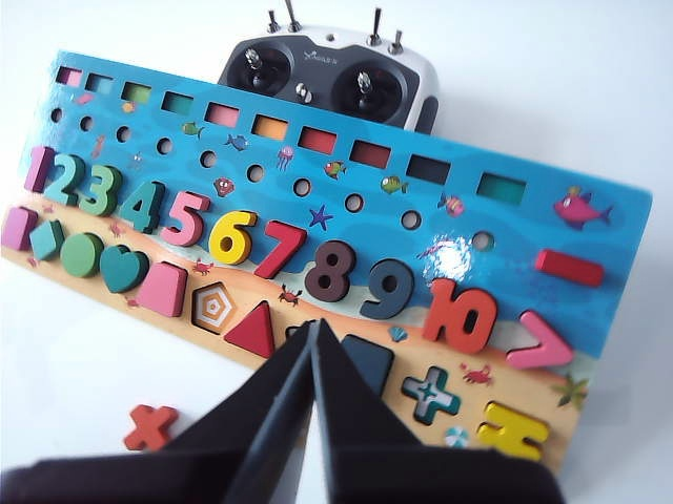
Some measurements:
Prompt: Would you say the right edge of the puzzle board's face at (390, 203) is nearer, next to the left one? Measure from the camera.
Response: yes

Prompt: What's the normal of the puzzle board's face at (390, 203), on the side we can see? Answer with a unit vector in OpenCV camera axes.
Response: (-0.29, -0.05, -0.96)

